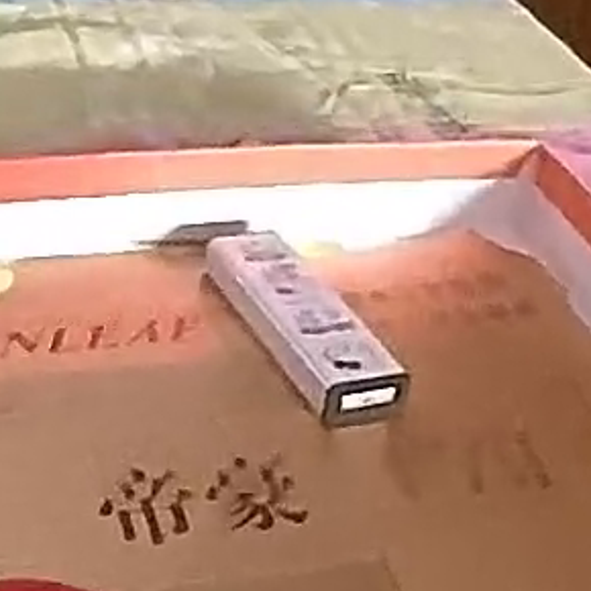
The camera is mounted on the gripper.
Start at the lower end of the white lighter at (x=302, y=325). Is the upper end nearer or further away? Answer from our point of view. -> Further away
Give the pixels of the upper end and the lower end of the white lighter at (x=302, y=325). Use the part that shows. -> (x=217, y=232) and (x=384, y=419)
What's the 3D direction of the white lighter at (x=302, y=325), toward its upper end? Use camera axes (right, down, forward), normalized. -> [-0.49, -0.53, 0.69]
